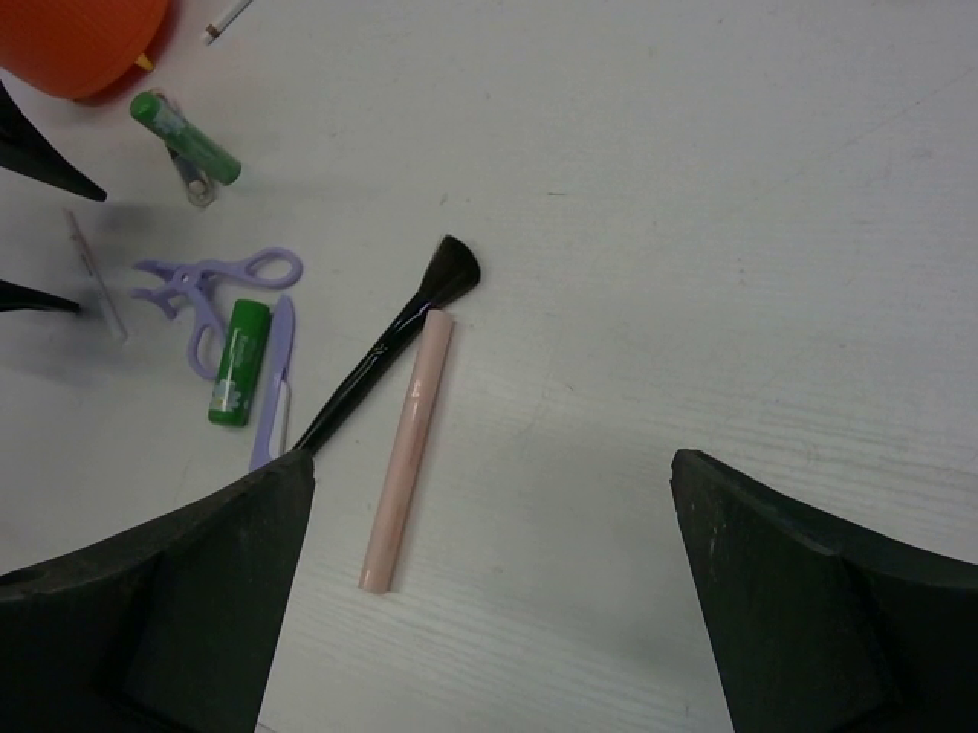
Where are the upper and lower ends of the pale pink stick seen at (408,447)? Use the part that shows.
(442,311) and (371,592)
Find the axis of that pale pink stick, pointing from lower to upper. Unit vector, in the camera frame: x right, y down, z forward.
(0.22, -0.95, 0.22)
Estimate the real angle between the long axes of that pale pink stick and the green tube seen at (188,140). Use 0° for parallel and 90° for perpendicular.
89°.
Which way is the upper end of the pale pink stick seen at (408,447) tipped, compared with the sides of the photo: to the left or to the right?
To the right.
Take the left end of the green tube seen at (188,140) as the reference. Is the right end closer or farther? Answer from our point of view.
Farther.
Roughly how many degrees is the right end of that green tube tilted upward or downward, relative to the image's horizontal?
Downward by 38°.
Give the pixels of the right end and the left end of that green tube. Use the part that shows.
(237,178) and (134,97)
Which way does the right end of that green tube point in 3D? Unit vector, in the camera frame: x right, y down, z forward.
(0.38, 0.31, 0.87)
